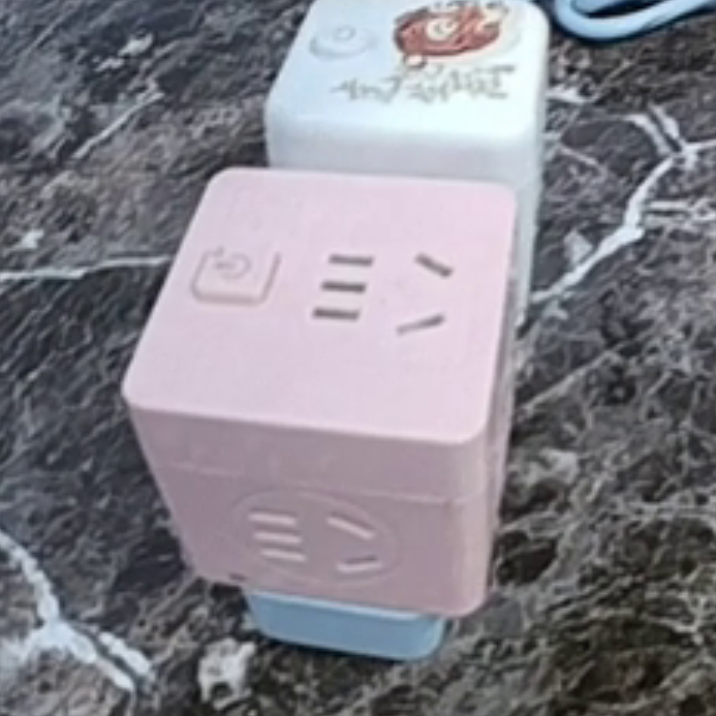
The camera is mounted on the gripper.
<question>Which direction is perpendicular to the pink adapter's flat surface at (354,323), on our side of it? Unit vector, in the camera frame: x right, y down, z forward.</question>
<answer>x=-0.08, y=-0.64, z=-0.76</answer>
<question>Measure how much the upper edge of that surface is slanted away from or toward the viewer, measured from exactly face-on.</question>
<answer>42° away from the viewer</answer>
